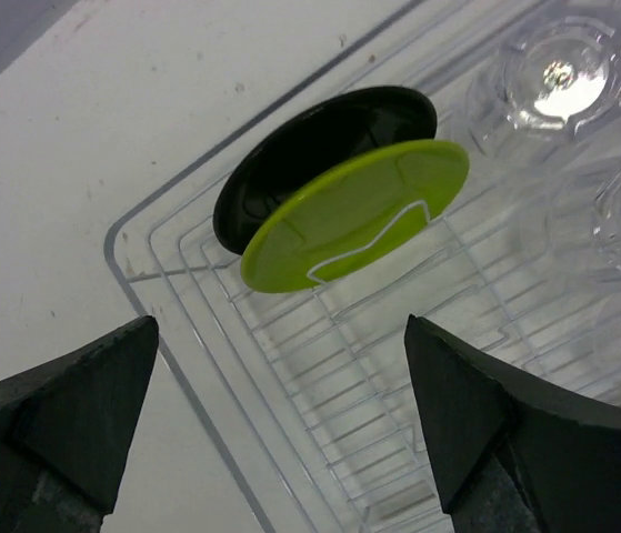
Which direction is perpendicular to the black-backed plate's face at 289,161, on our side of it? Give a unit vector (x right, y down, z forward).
(0.38, 0.79, -0.48)
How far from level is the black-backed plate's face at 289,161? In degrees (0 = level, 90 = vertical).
65°.
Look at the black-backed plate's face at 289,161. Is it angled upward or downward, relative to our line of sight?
Down.
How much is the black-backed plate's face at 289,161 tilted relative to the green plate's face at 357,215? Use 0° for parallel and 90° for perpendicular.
2°.
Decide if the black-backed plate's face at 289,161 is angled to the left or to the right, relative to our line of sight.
Right.
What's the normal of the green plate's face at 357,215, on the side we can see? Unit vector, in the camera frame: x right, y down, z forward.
(0.40, 0.80, -0.45)
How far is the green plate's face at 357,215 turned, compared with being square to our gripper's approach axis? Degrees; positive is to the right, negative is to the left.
23
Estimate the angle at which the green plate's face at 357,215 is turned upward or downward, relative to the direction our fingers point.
Down by 12°.
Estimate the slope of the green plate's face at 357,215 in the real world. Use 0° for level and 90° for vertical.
67°.
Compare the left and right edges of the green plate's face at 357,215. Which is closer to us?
Left.
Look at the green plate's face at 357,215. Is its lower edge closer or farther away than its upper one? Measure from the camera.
Farther away.
